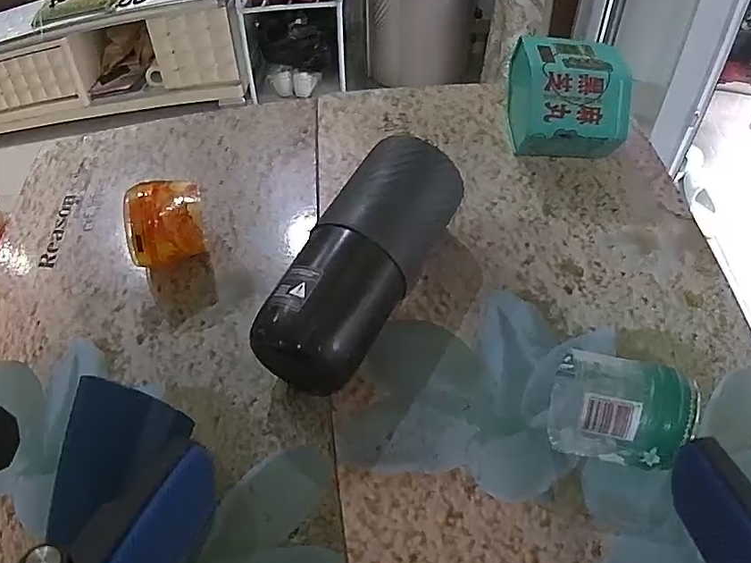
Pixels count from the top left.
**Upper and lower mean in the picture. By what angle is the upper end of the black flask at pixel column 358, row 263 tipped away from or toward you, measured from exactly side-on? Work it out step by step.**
Ends: upper column 436, row 148; lower column 284, row 380
Axis, lower to upper (right, down, forward): x=0.48, y=-0.76, z=0.44
Result: 29 degrees away

